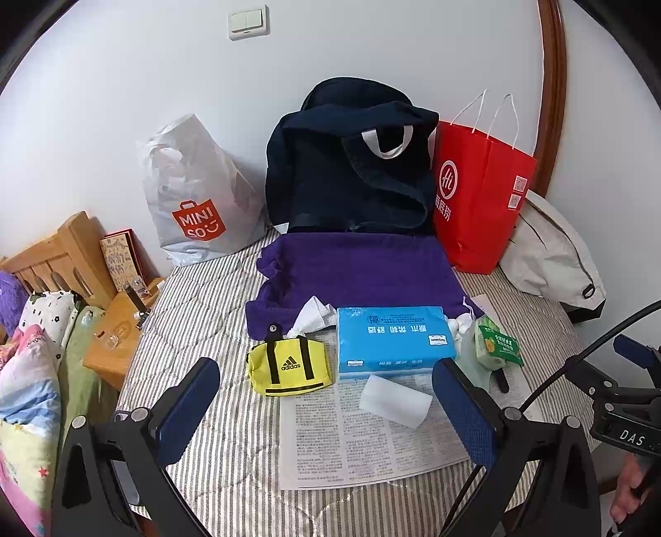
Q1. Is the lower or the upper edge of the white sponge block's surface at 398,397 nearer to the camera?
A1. the lower edge

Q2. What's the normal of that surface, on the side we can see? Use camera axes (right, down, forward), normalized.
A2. x=-0.03, y=-0.78, z=-0.62

